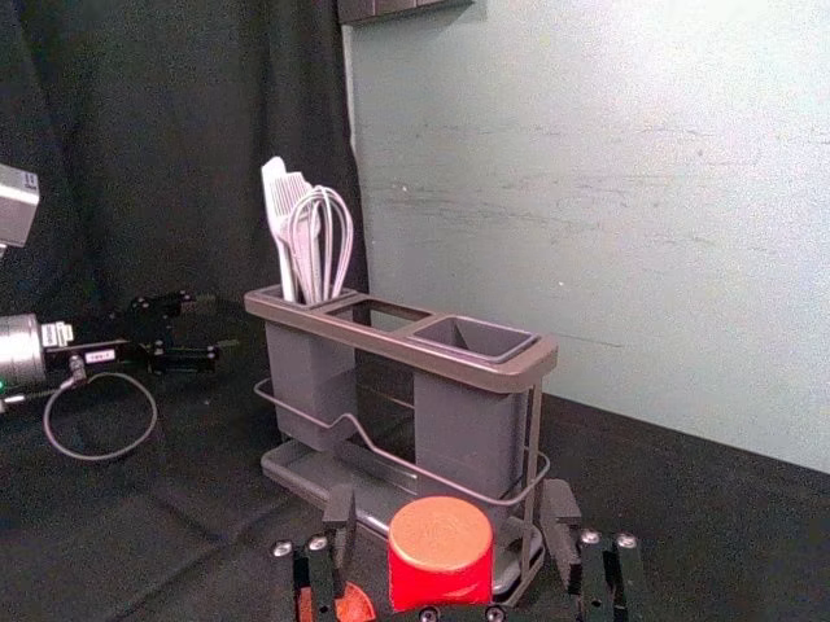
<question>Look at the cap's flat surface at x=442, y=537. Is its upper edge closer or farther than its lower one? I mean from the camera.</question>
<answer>farther</answer>
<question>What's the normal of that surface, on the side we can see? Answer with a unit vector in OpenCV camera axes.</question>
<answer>x=-0.06, y=-0.93, z=-0.36</answer>
